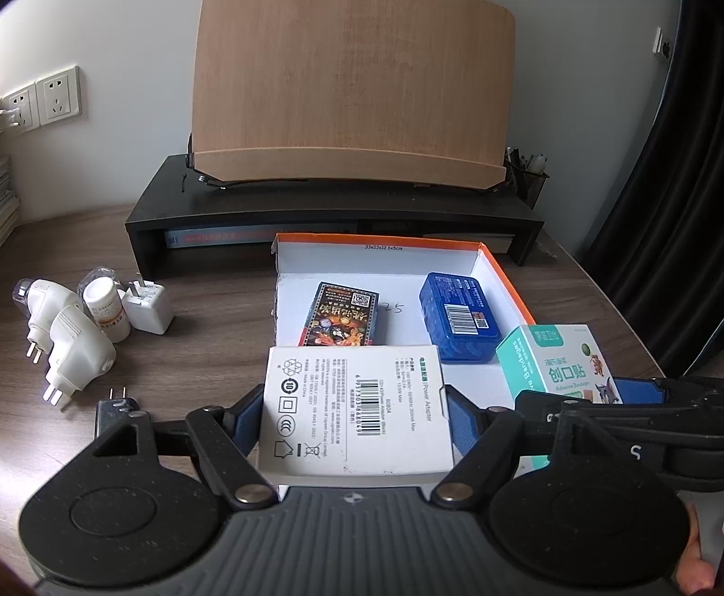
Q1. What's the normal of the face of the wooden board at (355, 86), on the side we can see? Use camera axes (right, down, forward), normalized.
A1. (0.26, 0.46, -0.85)

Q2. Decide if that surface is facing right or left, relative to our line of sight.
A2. right

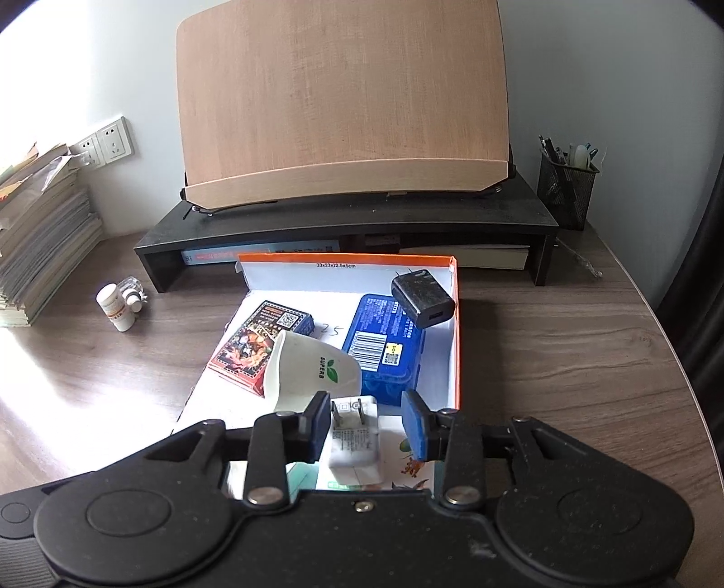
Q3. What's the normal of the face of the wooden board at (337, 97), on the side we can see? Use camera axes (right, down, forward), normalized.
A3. (-0.13, 0.43, -0.90)

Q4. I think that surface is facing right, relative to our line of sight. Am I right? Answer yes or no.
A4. no

